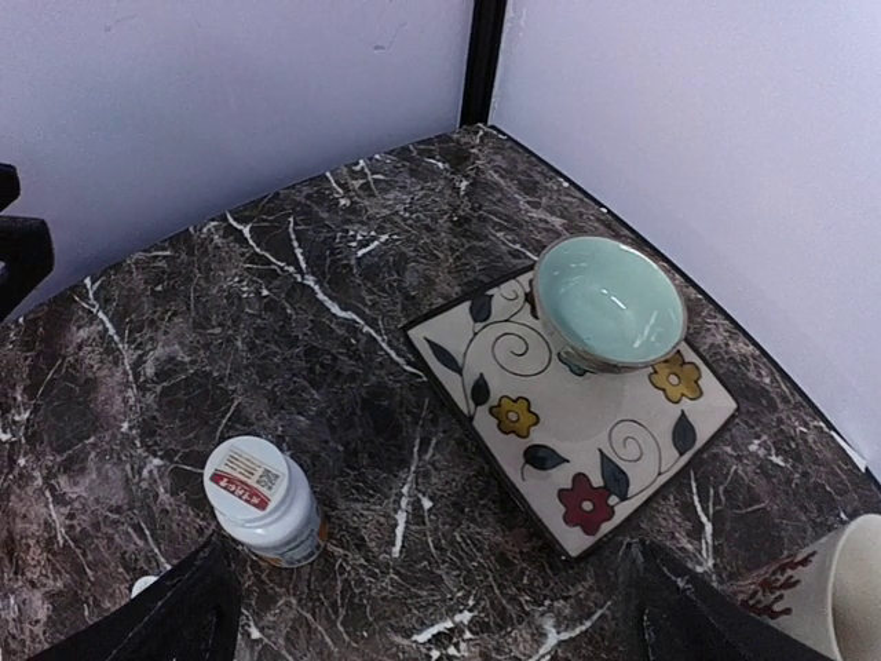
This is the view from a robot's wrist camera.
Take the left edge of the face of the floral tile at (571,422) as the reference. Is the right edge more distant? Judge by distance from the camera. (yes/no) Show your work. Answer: Normal (right, down, forward): (0.10, -0.60, -0.80)
Result: Yes
